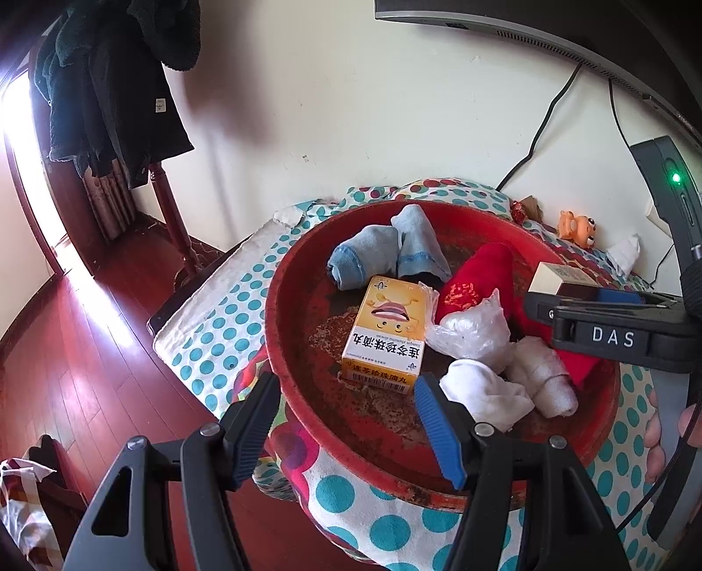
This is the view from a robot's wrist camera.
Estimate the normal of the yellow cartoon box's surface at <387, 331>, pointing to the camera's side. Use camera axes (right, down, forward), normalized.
x=0.01, y=-0.73, z=-0.68
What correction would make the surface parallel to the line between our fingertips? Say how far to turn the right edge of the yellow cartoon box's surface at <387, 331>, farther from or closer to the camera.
turn it farther from the camera by 1 deg
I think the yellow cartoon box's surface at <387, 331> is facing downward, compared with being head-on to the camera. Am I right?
no
